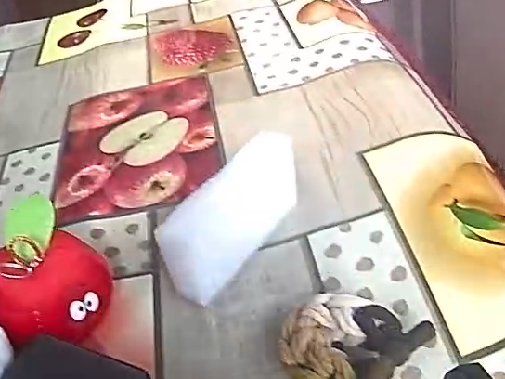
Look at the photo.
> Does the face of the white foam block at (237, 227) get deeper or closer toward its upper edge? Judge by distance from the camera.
closer
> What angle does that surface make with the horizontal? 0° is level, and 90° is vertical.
84 degrees
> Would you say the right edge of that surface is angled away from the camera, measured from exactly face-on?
yes
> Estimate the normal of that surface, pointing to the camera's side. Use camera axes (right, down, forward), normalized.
[0.77, 0.24, -0.59]
